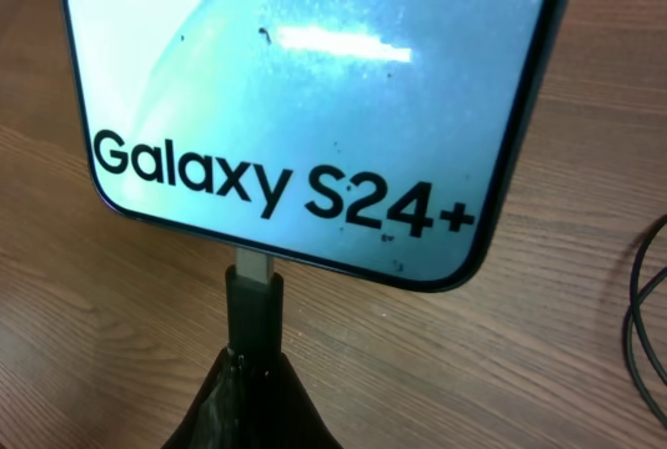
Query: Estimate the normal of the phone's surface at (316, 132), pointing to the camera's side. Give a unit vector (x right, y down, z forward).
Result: x=-0.19, y=0.37, z=-0.91
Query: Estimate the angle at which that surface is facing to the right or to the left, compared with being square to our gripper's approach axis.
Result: 20° left
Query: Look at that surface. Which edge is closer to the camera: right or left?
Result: Right
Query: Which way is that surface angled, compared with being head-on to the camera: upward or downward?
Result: Down
